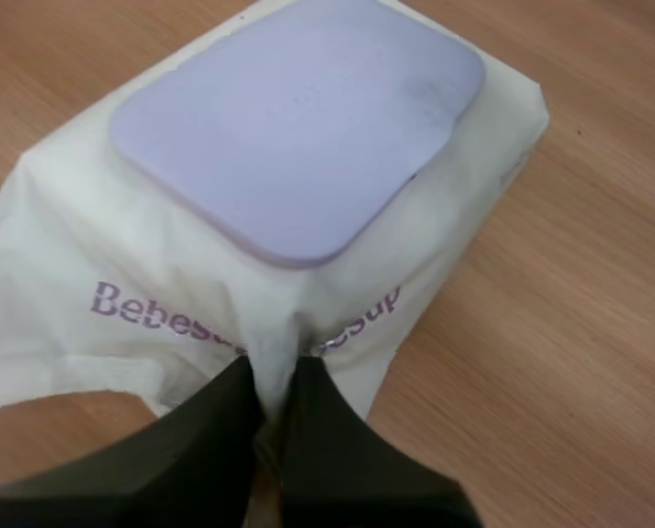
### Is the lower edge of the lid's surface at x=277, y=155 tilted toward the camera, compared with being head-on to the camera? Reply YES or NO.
YES

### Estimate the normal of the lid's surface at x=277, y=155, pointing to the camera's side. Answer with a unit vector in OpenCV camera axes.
[0.15, -0.35, -0.92]

